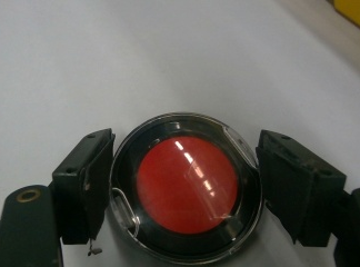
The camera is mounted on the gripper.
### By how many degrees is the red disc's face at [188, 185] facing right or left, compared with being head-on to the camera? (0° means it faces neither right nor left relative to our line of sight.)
Right by 4 degrees

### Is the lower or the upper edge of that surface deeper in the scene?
Upper

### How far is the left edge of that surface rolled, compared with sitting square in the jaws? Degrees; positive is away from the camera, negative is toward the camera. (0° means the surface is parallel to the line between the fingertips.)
3

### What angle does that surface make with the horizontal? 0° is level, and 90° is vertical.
3 degrees

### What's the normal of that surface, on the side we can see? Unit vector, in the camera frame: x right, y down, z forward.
[0.03, -0.49, -0.87]

